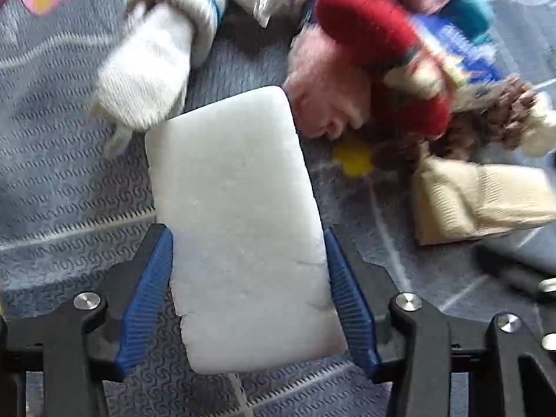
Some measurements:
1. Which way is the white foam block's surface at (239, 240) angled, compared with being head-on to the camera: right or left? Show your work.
Normal (right, down, forward): x=-0.16, y=-0.11, z=-0.98
Result: Left.
